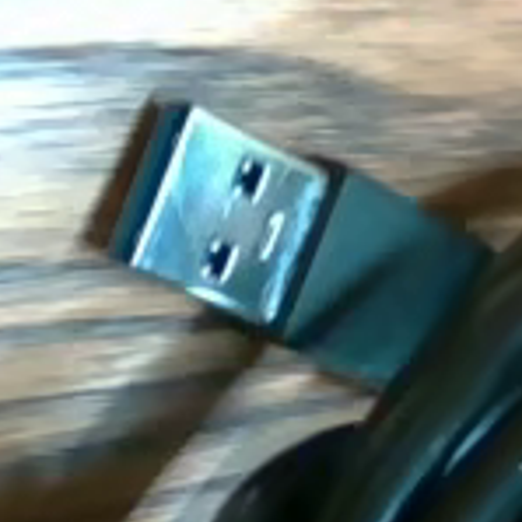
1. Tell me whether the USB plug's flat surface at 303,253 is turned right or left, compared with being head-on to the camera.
Right.
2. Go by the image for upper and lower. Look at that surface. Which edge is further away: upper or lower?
The lower edge.
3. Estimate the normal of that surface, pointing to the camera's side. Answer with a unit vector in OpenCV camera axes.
x=0.46, y=0.27, z=-0.84
